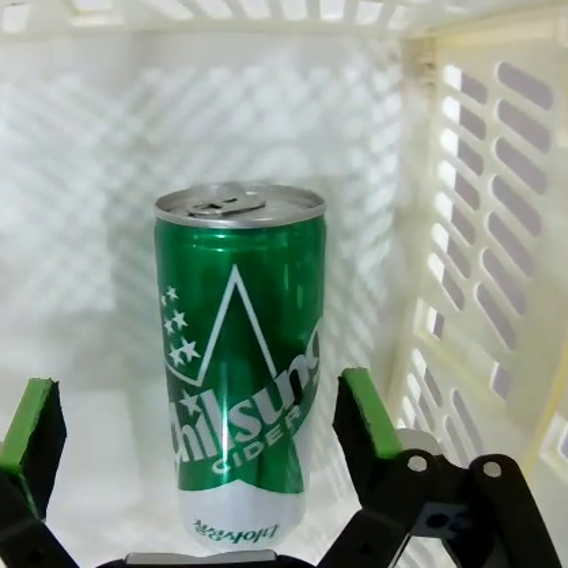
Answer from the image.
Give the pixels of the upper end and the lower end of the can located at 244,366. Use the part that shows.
242,182 and 241,550
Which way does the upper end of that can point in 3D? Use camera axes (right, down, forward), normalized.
[0.01, -0.95, -0.30]
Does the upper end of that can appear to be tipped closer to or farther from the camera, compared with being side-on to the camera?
closer
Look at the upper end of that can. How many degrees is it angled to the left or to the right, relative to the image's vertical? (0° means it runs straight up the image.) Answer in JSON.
{"direction": "none", "degrees": 0}
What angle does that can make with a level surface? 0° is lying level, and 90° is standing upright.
4°
